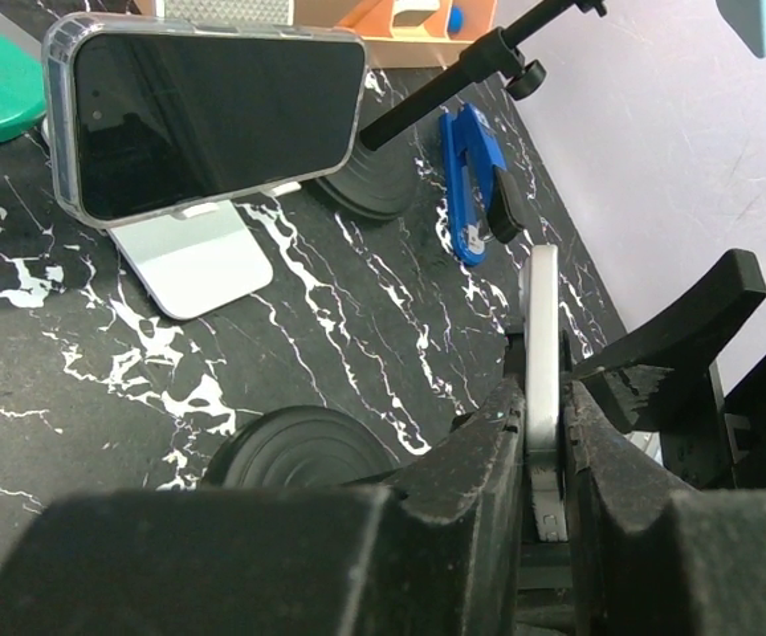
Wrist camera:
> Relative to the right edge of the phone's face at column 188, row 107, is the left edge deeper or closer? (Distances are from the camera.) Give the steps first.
Normal (right, down, forward): [0.79, 0.48, -0.39]
Result: closer
